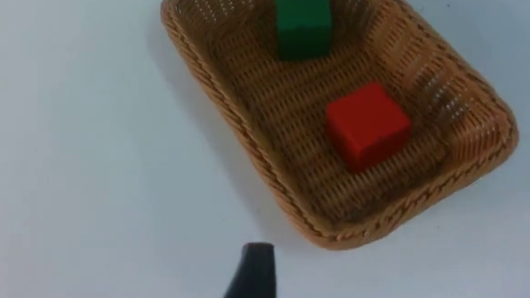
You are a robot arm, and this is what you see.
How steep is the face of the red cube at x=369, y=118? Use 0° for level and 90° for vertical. 3 deg
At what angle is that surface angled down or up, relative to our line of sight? 29 deg up
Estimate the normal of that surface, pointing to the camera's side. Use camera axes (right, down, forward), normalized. x=-0.07, y=-0.44, z=-0.89
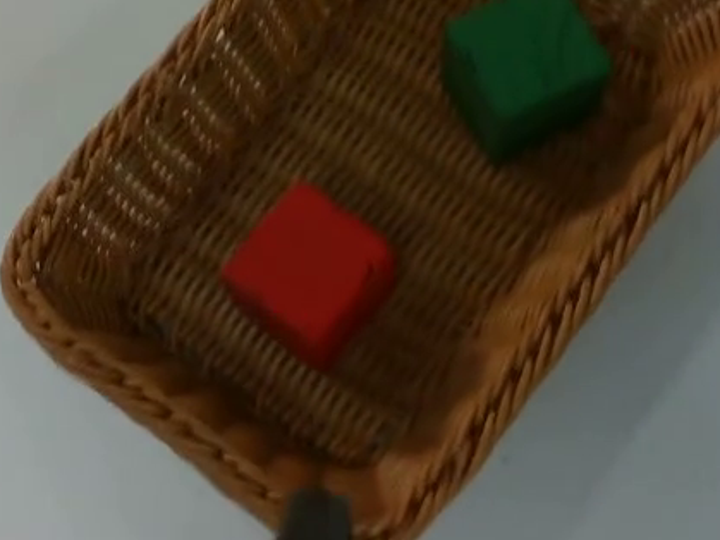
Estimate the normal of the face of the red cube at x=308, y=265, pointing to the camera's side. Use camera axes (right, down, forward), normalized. x=-0.03, y=-0.33, z=-0.94
